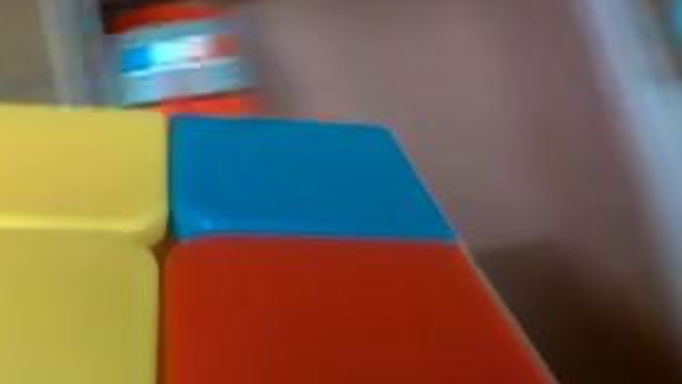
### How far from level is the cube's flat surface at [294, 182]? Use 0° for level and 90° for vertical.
53°

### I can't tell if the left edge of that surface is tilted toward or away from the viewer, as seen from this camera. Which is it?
toward the viewer

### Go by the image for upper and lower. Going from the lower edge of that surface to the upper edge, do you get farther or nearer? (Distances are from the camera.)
farther

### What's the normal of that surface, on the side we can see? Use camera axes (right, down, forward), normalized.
x=0.13, y=-0.85, z=-0.51

